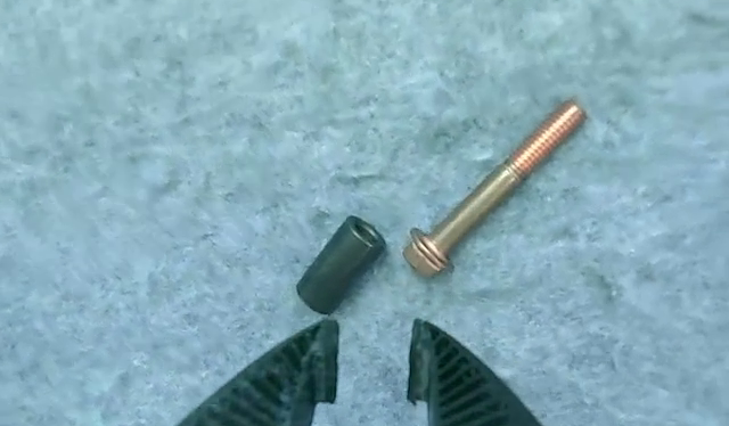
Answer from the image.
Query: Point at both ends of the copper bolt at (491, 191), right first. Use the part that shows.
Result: (579, 105) and (412, 268)
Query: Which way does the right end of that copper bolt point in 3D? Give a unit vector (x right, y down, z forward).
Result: x=0.67, y=-0.71, z=-0.22
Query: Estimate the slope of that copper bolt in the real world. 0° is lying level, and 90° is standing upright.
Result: 6°
